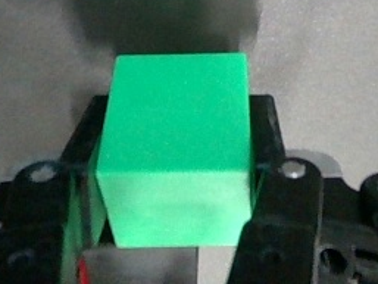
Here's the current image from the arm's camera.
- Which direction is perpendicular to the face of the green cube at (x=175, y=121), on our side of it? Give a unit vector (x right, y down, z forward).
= [-0.05, -0.59, -0.81]
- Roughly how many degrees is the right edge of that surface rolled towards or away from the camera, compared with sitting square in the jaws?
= 0 deg.
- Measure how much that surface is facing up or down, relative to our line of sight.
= 38 deg up.
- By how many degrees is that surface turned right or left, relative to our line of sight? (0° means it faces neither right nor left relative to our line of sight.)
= 5 deg left.
